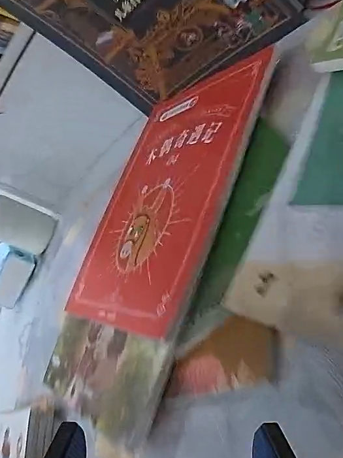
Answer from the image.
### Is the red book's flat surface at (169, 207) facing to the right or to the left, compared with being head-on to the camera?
Left.

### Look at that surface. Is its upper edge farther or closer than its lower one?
Farther.

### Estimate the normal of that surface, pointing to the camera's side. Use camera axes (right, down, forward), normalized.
[-0.77, -0.45, -0.46]

